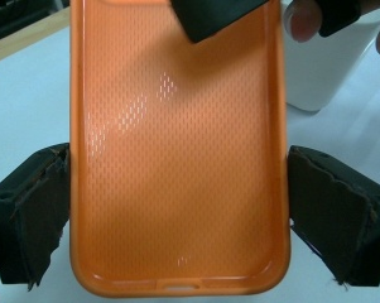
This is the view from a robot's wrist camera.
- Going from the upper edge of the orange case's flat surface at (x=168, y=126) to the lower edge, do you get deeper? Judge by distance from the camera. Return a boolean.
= False
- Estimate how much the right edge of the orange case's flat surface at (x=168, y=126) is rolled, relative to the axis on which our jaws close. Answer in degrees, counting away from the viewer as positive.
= 2
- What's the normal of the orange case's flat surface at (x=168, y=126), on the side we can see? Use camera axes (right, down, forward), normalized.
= [0.16, -0.08, -0.98]
